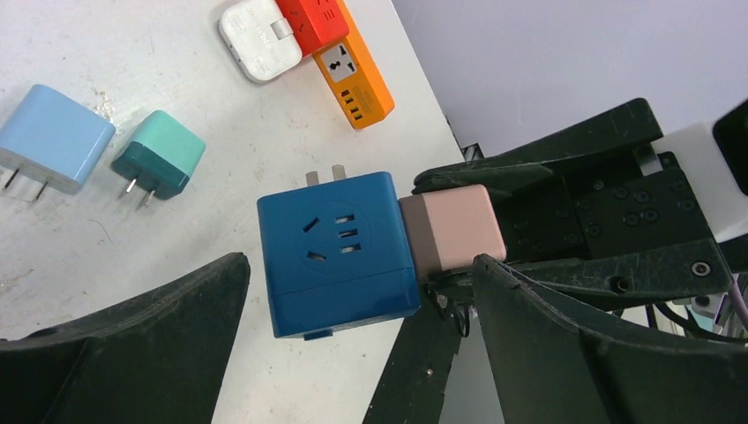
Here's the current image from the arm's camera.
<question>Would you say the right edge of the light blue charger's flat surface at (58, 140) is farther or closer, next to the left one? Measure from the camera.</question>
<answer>Farther</answer>
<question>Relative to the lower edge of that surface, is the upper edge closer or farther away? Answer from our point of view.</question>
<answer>Farther away</answer>
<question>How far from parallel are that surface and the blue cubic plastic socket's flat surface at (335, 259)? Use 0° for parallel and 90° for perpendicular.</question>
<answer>52°</answer>
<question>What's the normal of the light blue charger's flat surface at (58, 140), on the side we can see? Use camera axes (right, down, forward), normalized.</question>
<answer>(0.79, -0.20, -0.59)</answer>
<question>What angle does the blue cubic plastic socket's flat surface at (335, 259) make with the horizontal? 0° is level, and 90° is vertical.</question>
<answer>53°</answer>
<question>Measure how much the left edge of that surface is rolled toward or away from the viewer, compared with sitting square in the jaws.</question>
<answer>0°</answer>
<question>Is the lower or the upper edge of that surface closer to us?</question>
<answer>Lower</answer>
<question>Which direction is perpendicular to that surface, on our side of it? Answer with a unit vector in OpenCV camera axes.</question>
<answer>(0.00, -0.27, -0.96)</answer>
